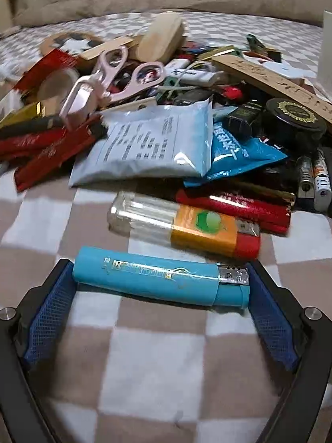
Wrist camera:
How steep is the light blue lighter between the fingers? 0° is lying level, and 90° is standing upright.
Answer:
1 degree
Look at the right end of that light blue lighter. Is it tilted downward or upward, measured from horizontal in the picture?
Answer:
down
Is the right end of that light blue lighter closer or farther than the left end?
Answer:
closer
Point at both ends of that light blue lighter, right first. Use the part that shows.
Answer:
x=249, y=291 and x=74, y=259
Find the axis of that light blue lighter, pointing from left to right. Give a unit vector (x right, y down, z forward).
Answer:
x=0.98, y=0.14, z=-0.15
